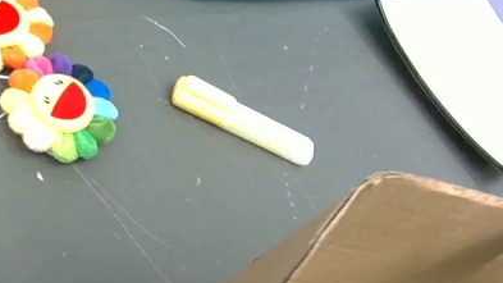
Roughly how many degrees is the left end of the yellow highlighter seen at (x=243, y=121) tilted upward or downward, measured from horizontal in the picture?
Up by 28°
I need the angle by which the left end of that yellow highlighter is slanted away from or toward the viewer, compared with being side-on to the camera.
Toward by 22°
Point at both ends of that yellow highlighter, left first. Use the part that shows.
(x=175, y=84) and (x=312, y=158)
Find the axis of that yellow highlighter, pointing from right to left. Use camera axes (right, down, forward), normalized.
x=-0.80, y=-0.44, z=-0.40
